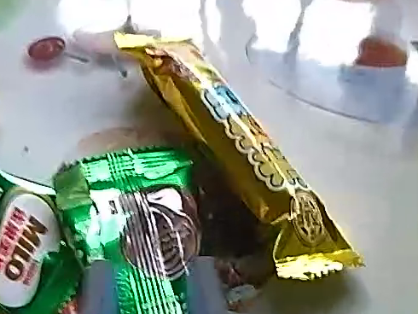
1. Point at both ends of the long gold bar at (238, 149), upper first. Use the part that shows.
(132, 17) and (341, 283)
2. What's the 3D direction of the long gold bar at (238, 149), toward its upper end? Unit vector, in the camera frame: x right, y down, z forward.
x=-0.52, y=-0.70, z=0.50
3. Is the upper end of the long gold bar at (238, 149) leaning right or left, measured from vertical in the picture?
Left
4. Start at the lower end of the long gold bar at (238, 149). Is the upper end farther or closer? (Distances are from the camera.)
Farther
